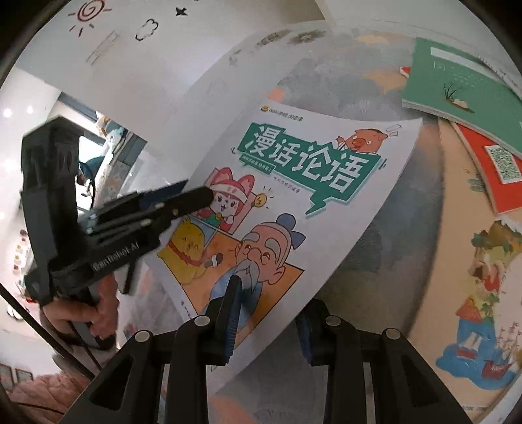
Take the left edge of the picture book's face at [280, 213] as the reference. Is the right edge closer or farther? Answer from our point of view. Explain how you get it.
Normal (right, down, forward): x=-0.49, y=-0.39, z=-0.78
Result: Closer

